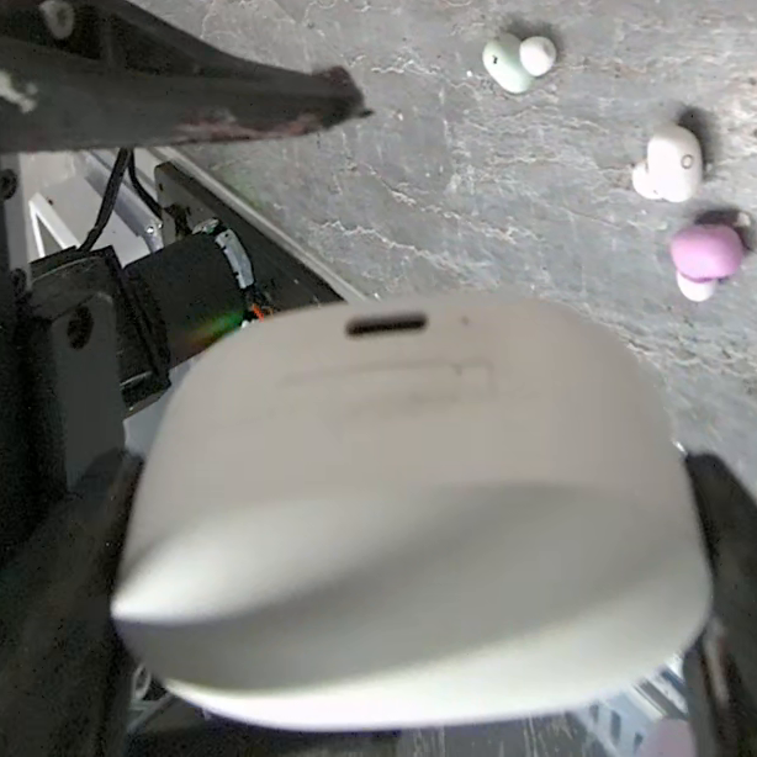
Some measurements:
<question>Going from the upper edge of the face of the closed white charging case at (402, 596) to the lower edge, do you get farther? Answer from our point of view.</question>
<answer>Yep</answer>
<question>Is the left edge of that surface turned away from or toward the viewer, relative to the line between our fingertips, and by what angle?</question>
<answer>1 degree toward</answer>
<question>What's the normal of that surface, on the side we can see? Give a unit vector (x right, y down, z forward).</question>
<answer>[-0.01, 0.57, -0.82]</answer>
